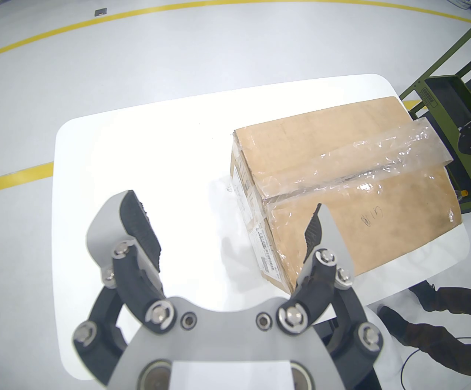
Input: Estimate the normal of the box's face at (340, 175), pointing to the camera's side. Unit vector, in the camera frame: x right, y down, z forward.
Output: (0.09, -0.27, -0.96)
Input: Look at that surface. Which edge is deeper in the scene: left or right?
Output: right
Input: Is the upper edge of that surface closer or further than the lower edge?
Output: further
